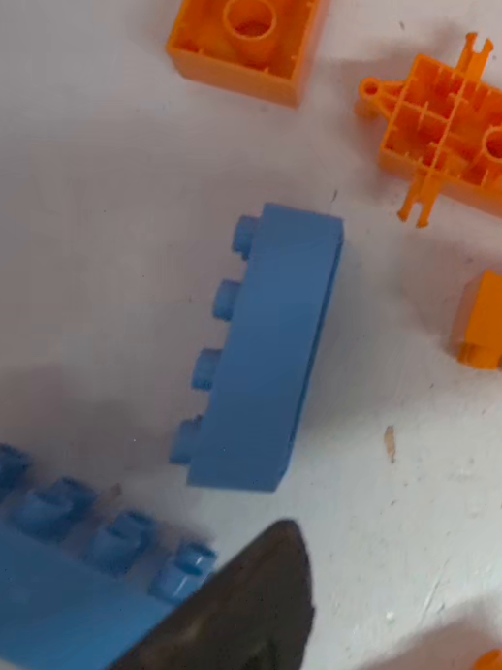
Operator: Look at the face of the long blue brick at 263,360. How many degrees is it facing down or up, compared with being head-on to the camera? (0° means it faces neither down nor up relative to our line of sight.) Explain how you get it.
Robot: Normal (right, down, forward): (-0.12, -0.03, -0.99)
Result: 0 degrees.
